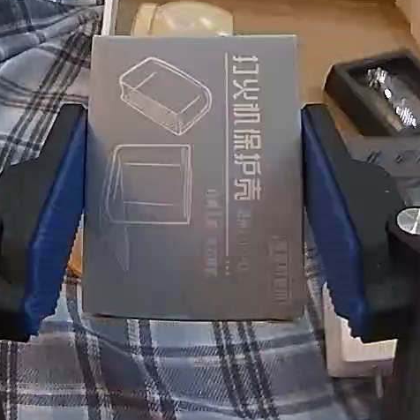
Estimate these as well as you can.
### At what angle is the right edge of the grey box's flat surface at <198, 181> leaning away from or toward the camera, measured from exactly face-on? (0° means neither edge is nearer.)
Toward the camera by 2°.

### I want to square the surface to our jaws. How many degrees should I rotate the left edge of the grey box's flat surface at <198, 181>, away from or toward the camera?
Turn it toward the camera by 3°.

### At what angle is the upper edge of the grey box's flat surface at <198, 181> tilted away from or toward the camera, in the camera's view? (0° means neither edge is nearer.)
Away from the camera by 4°.

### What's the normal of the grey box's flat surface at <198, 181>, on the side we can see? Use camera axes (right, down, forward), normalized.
(-0.01, -0.01, -1.00)

